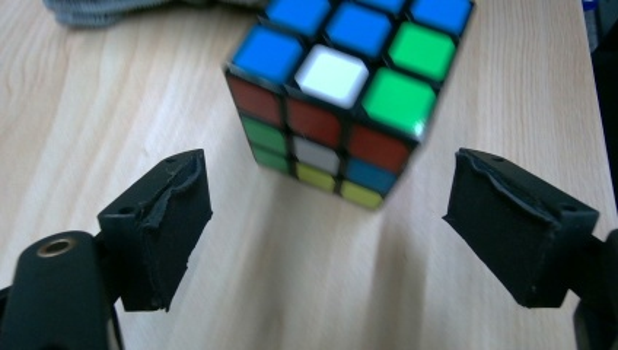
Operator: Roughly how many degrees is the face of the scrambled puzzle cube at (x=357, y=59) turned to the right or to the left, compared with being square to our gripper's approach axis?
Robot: 0 deg
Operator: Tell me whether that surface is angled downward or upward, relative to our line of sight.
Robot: Upward
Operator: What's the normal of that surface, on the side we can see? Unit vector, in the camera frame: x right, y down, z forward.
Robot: [0.00, -0.35, -0.94]
